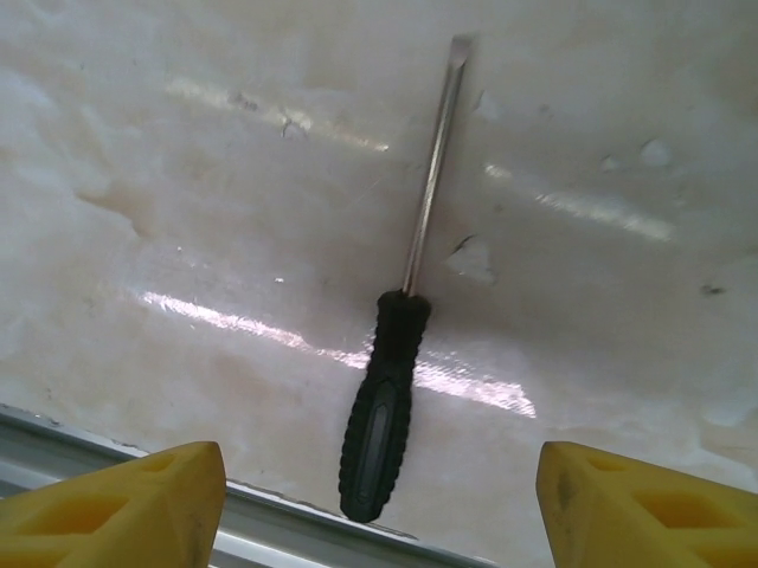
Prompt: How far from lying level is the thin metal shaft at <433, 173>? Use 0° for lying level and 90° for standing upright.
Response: 0 deg.

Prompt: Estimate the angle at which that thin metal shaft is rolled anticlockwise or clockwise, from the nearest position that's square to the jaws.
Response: Clockwise by 11 deg.

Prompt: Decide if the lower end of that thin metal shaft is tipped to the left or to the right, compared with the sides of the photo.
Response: To the left.

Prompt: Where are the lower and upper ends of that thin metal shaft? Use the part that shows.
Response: <407, 295> and <463, 36>

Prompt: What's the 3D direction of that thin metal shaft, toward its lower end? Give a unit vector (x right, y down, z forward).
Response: x=-0.19, y=0.95, z=0.23

